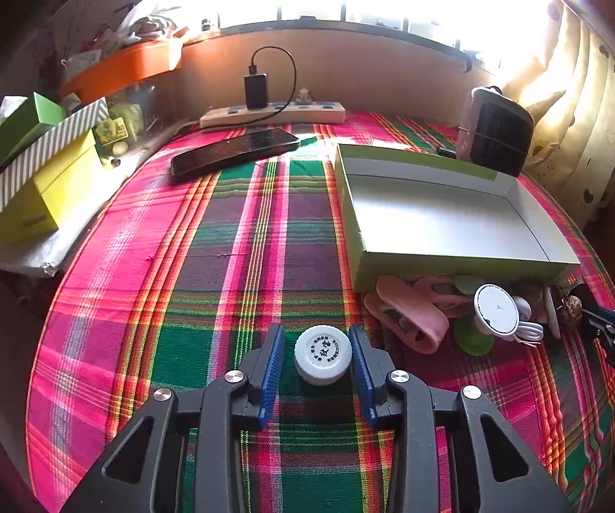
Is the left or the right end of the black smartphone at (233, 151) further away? right
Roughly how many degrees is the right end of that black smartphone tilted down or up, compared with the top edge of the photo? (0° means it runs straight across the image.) up by 15 degrees
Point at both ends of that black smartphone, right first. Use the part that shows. (299, 137) and (170, 172)
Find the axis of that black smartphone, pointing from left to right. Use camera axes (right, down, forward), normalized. x=0.88, y=-0.34, z=0.32
